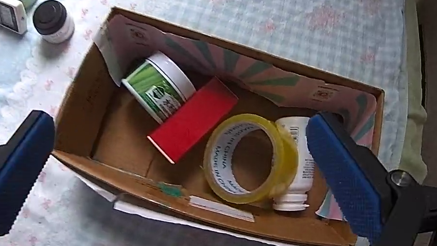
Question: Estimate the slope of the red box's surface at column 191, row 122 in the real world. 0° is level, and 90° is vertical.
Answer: 3°.

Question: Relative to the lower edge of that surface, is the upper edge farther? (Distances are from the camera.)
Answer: Yes.

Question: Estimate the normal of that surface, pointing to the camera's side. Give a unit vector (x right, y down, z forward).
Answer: x=0.11, y=-0.15, z=-0.98

